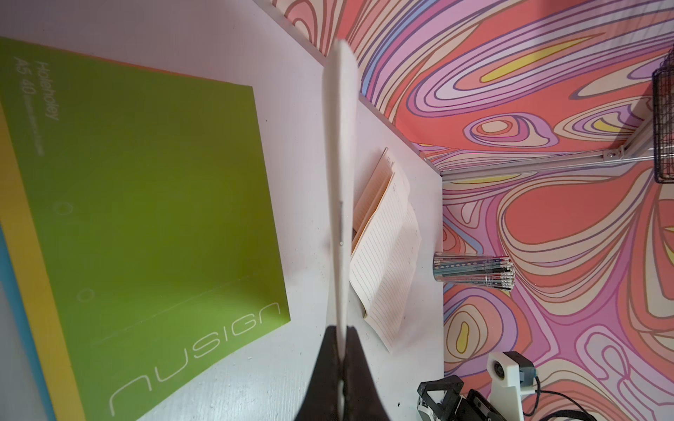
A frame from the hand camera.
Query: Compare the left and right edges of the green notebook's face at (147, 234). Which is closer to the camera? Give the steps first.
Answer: Normal (right, down, forward): x=0.77, y=-0.03, z=-0.64
Result: Left.
